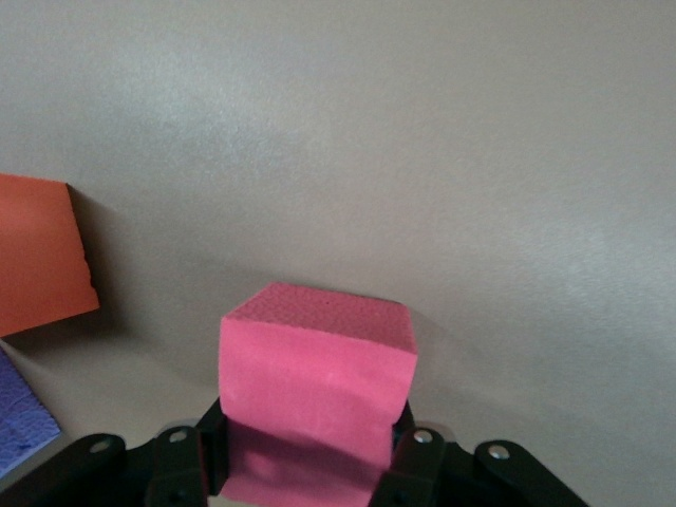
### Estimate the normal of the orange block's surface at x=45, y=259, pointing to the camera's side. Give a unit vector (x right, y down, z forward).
x=0.96, y=-0.22, z=-0.16

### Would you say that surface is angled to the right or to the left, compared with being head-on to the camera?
Right.

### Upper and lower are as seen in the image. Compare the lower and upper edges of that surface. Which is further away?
Upper.

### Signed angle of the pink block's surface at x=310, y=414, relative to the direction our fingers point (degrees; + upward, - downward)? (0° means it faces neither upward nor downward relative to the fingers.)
-1

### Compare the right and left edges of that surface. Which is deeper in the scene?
Left.

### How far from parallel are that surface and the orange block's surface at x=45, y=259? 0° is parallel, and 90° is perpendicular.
87°.

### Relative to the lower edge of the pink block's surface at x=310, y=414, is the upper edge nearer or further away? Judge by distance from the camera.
Nearer.

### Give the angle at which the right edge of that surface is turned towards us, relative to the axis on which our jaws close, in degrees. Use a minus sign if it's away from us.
4

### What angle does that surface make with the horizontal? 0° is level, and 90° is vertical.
2°.

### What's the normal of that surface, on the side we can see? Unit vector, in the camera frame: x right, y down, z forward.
x=-0.08, y=0.09, z=-0.99

